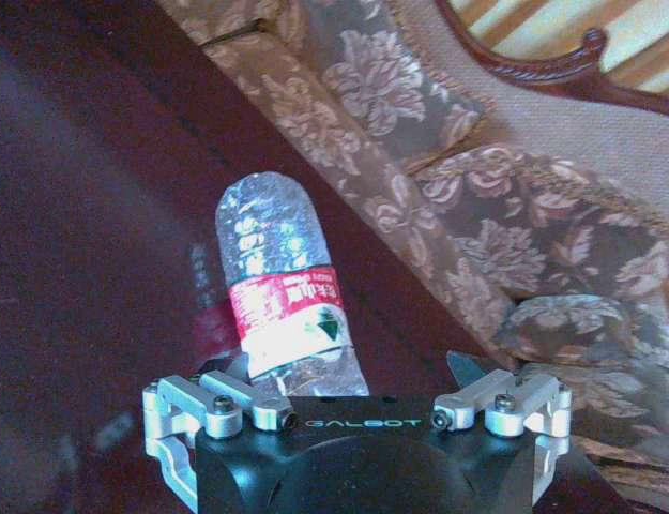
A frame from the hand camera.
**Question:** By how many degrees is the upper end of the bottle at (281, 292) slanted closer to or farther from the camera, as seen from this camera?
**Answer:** farther from the camera by 18 deg

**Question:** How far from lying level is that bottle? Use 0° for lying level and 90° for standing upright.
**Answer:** 3 deg

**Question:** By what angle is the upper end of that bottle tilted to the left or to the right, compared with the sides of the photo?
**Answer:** to the left by 16 deg

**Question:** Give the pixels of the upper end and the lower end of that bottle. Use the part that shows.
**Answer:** (248, 175) and (316, 412)

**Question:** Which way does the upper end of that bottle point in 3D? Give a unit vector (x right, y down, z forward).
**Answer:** [-0.30, -0.90, 0.33]

